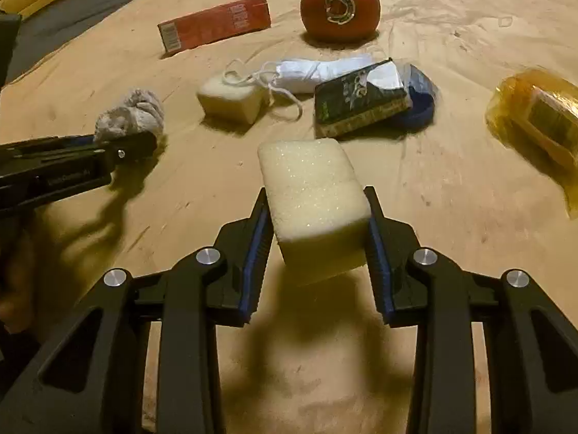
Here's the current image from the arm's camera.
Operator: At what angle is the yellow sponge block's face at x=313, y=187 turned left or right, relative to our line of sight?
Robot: left by 2 degrees
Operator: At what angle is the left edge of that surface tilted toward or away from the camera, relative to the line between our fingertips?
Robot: away by 2 degrees
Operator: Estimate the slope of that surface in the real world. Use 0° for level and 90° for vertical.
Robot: 4 degrees
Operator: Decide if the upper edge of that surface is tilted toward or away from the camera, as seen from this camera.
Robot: away
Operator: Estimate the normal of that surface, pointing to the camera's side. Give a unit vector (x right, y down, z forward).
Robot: (-0.09, -0.52, -0.85)
